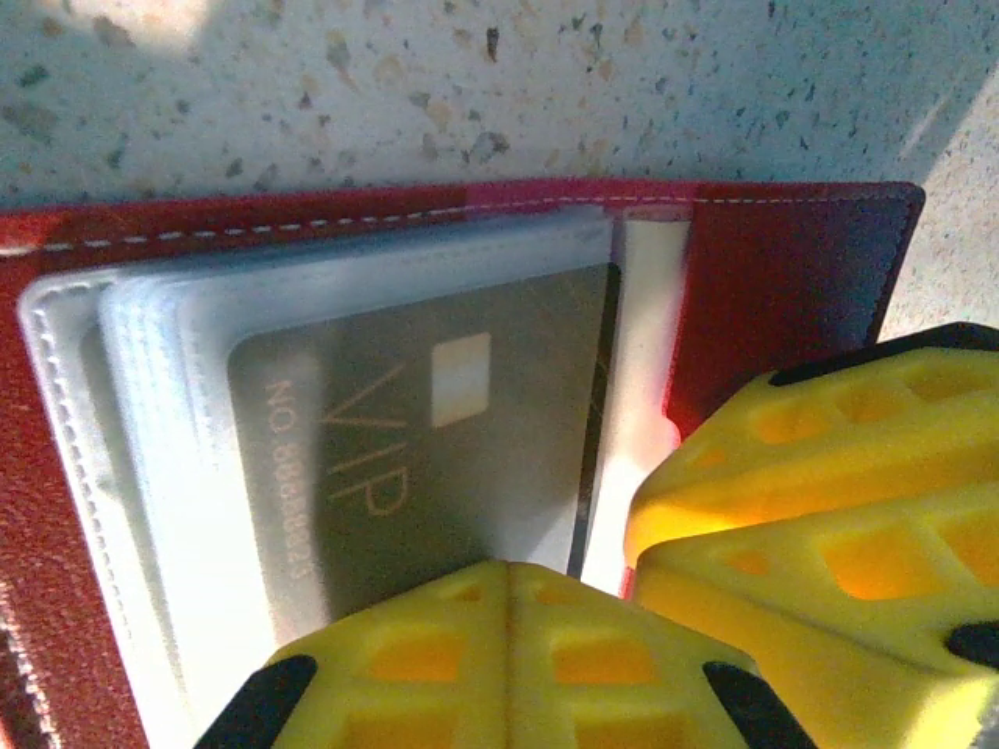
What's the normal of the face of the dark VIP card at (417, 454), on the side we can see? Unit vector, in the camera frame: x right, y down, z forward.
(0.65, 0.32, -0.68)
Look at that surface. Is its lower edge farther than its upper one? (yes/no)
Yes
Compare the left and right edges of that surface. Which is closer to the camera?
Left
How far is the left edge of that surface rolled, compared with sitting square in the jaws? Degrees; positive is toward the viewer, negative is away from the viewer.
42
